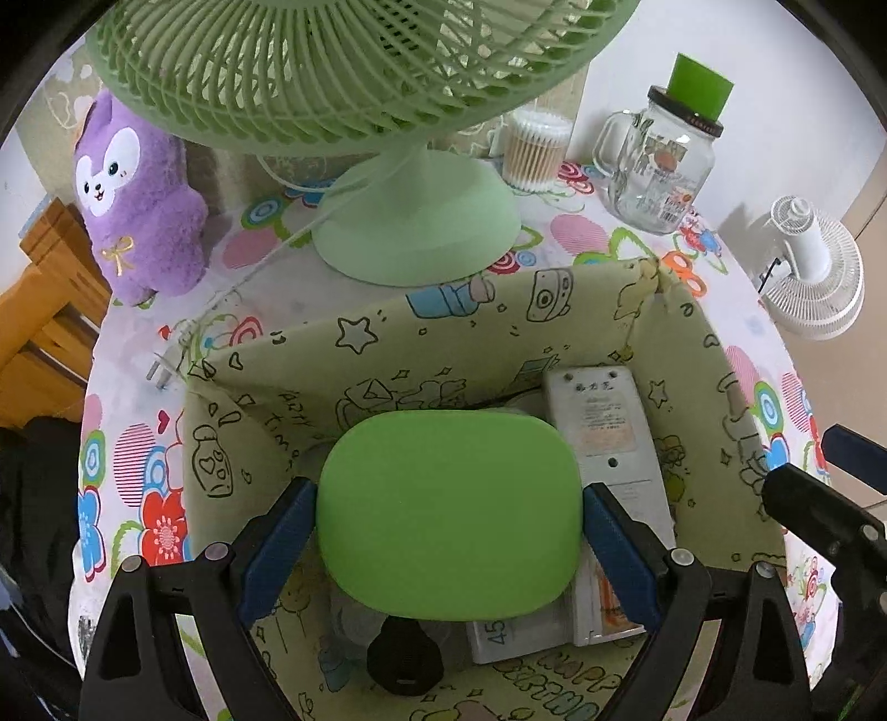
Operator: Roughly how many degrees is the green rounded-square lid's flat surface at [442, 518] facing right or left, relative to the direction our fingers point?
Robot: 2° left.
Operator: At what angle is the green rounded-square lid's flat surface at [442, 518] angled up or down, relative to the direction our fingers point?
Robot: 34° up.
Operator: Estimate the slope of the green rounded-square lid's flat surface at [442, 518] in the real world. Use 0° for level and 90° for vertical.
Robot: 5°.
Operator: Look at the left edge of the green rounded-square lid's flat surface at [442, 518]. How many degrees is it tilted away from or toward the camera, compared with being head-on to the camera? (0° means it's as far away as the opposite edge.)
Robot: 1° away.
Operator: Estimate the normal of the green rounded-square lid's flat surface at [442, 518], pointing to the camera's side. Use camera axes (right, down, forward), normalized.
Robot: x=-0.02, y=-0.40, z=-0.92
